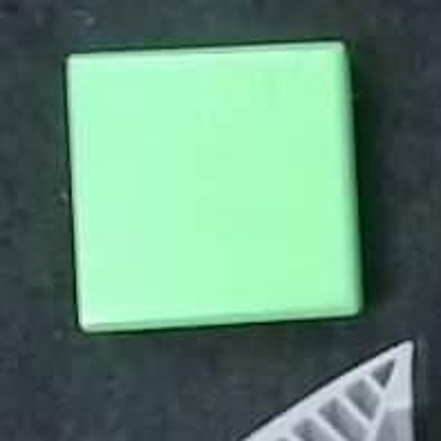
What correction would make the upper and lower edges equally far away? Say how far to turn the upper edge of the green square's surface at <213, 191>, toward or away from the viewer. Turn it 3° toward the viewer
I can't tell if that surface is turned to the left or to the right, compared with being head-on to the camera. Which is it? Left
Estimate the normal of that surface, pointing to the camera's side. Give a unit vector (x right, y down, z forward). (-0.22, -0.02, -0.98)
